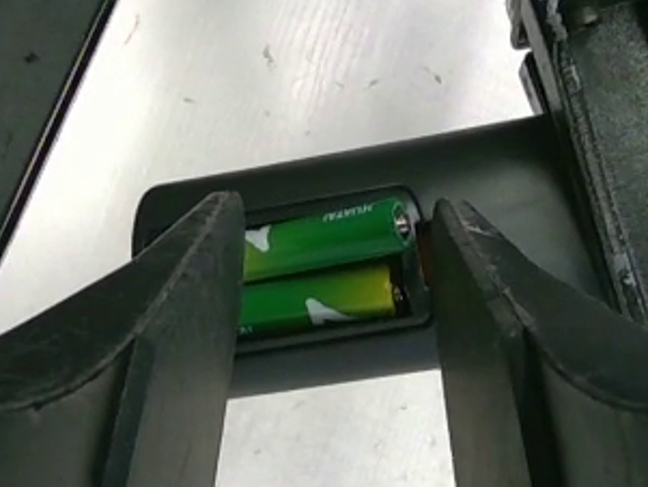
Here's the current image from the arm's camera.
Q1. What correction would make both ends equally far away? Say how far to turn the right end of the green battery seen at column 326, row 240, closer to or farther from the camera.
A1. Turn it 12° farther from the camera

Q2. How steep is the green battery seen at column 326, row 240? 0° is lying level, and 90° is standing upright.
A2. 29°

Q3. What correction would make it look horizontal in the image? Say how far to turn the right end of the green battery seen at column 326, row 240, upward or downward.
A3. Turn it 10° down

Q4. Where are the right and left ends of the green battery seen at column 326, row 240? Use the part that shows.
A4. column 412, row 225 and column 240, row 255

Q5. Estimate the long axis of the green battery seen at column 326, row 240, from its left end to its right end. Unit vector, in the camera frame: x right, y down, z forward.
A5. (0.96, -0.16, -0.21)

